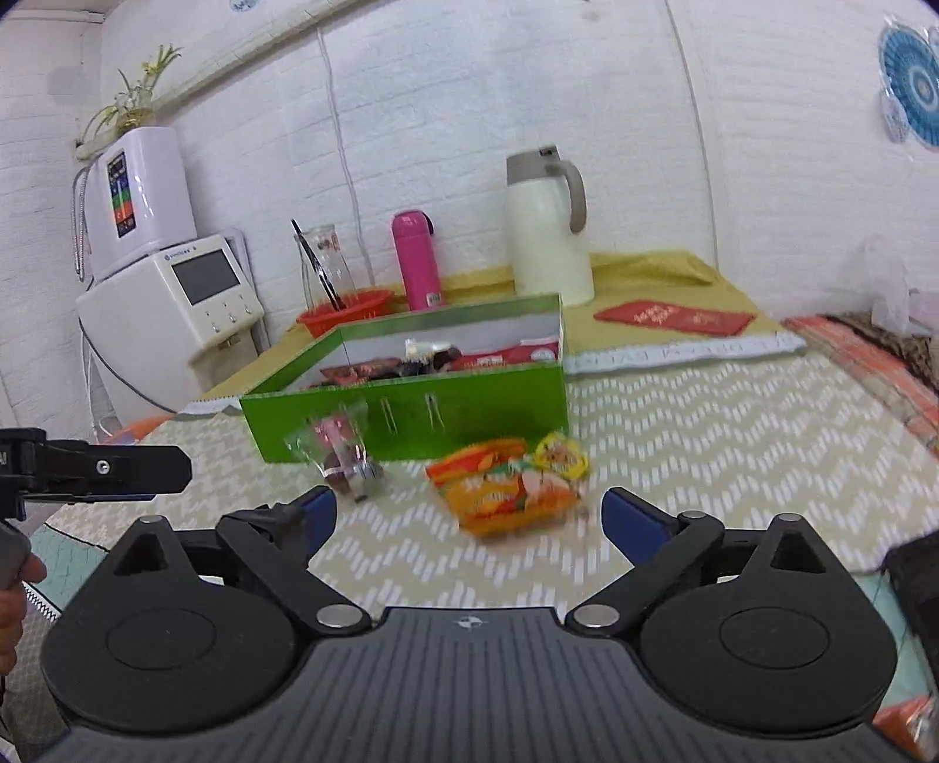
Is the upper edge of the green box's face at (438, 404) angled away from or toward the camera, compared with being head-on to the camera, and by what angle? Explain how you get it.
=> Normal (right, down, forward): [-0.19, 0.43, -0.88]
Result: toward the camera by 29 degrees
